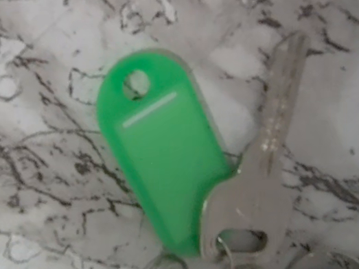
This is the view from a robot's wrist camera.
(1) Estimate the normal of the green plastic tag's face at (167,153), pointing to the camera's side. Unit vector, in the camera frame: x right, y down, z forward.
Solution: (0.32, 0.26, -0.91)
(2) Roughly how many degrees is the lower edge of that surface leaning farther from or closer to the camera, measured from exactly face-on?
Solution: Farther by 18°.
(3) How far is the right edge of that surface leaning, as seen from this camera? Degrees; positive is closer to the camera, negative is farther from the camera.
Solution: -18
